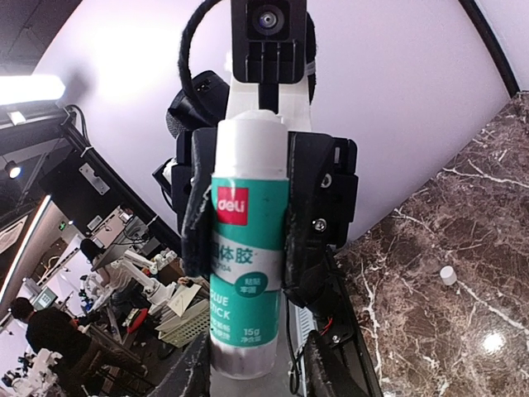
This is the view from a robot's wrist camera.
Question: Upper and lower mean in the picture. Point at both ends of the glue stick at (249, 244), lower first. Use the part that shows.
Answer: (241, 379) and (257, 109)

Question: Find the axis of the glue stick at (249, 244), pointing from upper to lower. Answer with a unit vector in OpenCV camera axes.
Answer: x=-0.06, y=1.00, z=0.06

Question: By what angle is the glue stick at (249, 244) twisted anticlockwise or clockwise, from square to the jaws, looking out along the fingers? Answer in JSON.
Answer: {"direction": "clockwise", "degrees": 4}

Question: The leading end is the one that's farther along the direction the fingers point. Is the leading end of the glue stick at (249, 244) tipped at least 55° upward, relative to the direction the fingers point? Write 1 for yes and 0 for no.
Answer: 1

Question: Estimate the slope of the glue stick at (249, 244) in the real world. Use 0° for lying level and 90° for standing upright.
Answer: 43°

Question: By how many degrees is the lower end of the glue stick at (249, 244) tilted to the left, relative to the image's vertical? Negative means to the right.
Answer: 3

